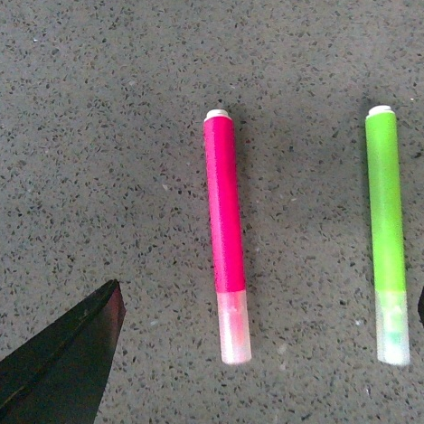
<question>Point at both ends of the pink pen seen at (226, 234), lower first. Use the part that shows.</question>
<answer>(236, 364) and (217, 109)</answer>
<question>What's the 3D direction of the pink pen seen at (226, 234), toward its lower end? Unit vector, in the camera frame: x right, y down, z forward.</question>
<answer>(0.07, 0.99, -0.15)</answer>
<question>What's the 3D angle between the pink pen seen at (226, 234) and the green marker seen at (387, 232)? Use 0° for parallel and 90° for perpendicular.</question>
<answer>4 degrees.</answer>
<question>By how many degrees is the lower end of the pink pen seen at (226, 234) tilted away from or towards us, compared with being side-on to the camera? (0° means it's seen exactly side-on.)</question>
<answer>Towards us by 6 degrees.</answer>
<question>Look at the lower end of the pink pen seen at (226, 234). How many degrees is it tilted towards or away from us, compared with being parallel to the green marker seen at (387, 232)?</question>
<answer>Towards us by 3 degrees.</answer>
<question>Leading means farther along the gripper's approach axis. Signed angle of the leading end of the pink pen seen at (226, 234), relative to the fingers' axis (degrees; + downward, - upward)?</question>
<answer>-51</answer>
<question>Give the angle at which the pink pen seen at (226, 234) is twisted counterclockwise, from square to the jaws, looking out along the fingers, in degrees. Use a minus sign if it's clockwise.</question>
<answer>7</answer>
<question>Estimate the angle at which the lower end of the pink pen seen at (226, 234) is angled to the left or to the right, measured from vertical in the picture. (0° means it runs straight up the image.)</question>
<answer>To the right by 4 degrees.</answer>
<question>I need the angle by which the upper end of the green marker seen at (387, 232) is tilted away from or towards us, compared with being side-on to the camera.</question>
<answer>Away from us by 3 degrees.</answer>
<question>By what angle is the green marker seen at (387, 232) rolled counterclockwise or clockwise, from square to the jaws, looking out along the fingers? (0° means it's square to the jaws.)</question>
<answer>Counterclockwise by 2 degrees.</answer>
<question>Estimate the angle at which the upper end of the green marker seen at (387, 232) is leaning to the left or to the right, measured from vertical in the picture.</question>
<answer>To the left by 3 degrees.</answer>
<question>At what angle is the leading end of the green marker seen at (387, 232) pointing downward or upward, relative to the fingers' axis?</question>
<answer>Upward by 54 degrees.</answer>
